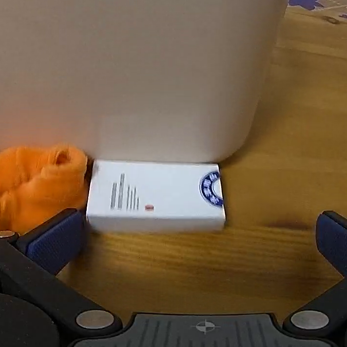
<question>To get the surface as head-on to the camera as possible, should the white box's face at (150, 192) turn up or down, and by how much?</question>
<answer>turn it down by 36°</answer>
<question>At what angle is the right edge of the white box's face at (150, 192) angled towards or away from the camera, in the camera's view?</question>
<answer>away by 1°</answer>
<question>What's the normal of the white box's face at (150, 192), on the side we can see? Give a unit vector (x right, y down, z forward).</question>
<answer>[0.06, -0.64, -0.77]</answer>
